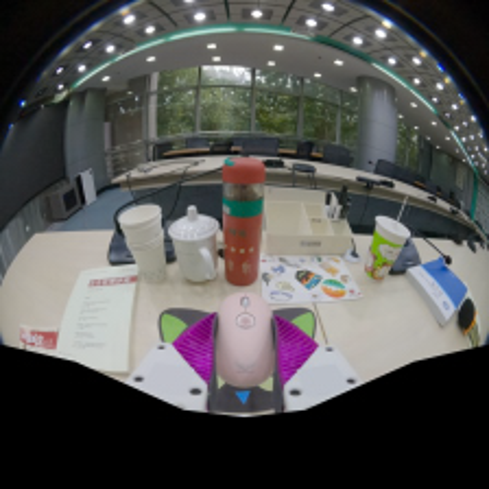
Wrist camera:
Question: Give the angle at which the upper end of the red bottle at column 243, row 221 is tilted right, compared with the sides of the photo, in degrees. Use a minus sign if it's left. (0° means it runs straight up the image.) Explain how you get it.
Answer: Ends: upper column 245, row 158; lower column 241, row 285
Result: 2

